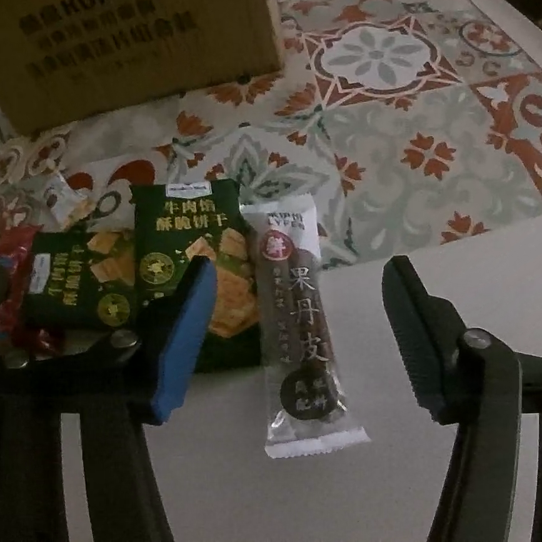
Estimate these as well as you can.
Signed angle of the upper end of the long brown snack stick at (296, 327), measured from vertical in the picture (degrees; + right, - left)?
-9
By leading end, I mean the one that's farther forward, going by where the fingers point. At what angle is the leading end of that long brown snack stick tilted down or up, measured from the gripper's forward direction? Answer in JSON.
{"direction": "up", "degrees": 29}
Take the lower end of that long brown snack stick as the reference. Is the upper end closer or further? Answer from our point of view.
further
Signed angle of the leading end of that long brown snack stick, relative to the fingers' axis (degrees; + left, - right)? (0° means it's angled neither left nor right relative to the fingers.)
9
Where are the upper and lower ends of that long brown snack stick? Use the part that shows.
(278, 197) and (317, 454)
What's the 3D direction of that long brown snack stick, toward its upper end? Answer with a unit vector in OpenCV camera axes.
x=-0.09, y=-0.86, z=0.50
